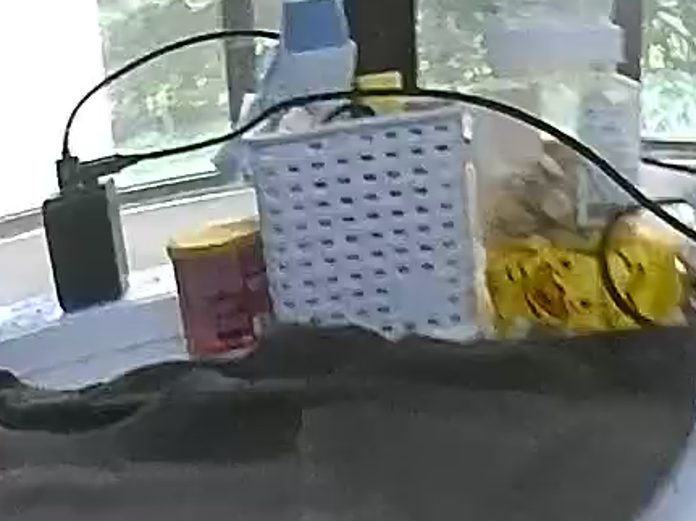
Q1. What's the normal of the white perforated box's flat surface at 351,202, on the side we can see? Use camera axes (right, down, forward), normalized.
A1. [-0.08, 0.27, -0.96]

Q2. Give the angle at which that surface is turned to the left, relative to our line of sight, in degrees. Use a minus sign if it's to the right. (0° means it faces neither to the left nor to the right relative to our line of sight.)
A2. 5

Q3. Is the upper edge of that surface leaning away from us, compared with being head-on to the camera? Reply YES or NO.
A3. NO

